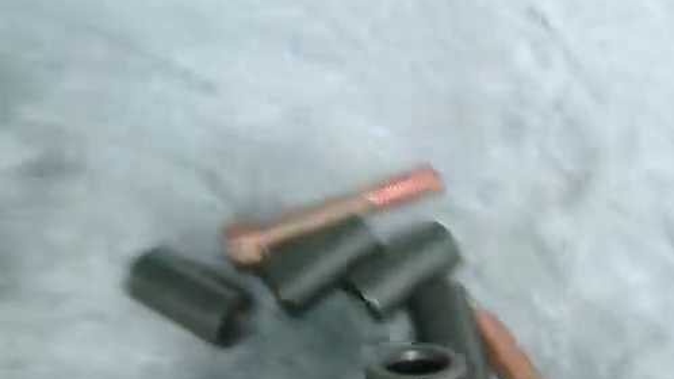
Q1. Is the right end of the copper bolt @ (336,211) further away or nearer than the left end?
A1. further away

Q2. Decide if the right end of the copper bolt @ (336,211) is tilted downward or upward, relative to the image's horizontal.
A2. up

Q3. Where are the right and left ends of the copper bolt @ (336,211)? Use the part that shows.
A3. (440,174) and (227,250)

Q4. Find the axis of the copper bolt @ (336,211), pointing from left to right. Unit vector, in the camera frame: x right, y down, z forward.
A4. x=0.91, y=-0.32, z=0.27

